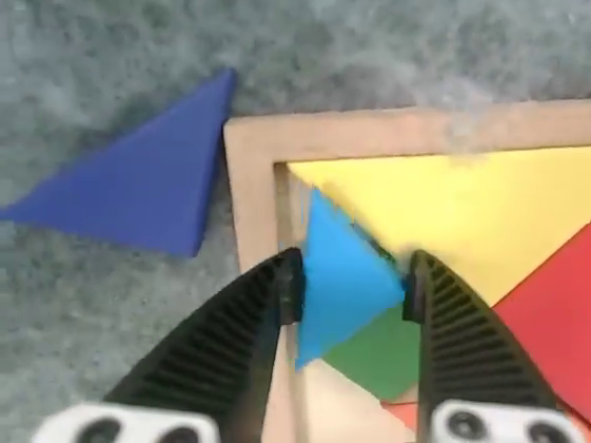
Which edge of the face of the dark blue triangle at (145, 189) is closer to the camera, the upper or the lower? upper
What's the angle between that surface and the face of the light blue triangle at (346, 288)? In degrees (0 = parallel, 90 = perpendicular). 10 degrees
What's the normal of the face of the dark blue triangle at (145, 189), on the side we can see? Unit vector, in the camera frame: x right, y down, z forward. [-0.02, 0.38, -0.92]
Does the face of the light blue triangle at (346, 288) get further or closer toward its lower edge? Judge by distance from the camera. further
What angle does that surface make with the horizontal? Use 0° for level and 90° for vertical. 9 degrees
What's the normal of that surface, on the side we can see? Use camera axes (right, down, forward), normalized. [-0.20, 0.39, -0.90]
